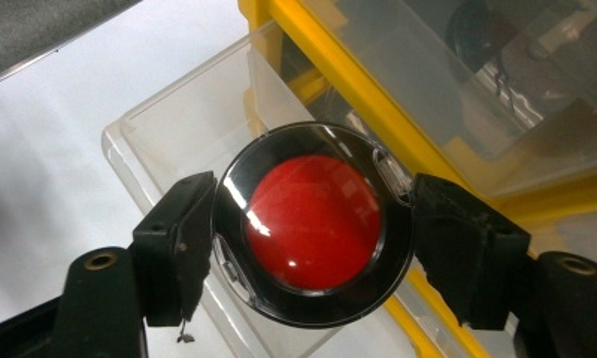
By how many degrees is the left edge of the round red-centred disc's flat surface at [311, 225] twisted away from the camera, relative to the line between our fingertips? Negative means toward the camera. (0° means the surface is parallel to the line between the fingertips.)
0
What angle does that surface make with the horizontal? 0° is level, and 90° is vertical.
11°
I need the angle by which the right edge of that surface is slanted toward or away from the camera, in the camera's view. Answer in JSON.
{"direction": "away", "degrees": 5}
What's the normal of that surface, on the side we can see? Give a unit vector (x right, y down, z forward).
(0.06, -0.08, -1.00)
